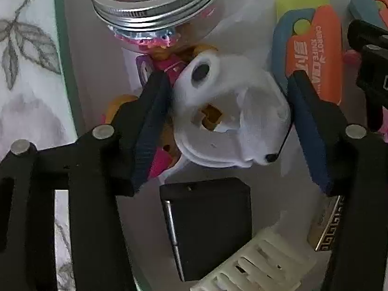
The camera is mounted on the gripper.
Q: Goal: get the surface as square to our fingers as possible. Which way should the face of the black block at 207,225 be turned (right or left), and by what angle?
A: turn it left by 16°
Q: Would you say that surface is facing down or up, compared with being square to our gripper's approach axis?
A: up
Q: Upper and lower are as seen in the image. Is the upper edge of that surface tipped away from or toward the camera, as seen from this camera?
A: toward the camera
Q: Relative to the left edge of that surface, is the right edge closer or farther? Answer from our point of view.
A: farther
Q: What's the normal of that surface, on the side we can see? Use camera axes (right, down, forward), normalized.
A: (0.13, 0.15, -0.98)
